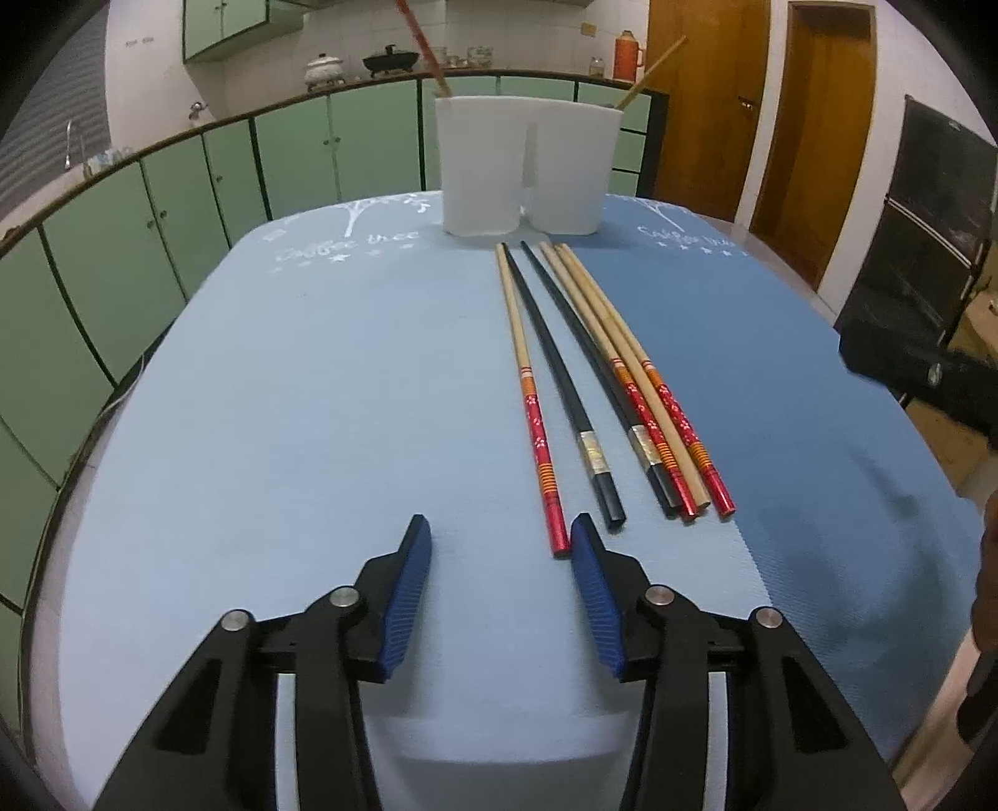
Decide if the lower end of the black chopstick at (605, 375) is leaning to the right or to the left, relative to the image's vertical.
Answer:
To the right
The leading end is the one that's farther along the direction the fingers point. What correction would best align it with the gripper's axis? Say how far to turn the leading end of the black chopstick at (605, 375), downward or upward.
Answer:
Turn it 34 degrees downward
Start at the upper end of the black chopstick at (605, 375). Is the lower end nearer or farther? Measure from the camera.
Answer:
Nearer
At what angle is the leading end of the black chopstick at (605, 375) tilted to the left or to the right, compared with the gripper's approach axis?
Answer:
13 degrees to the left
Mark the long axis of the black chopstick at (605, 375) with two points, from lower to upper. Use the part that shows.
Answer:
(677, 515) and (521, 242)
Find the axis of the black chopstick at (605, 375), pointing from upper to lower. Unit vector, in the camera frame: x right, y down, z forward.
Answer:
x=0.20, y=0.71, z=-0.68
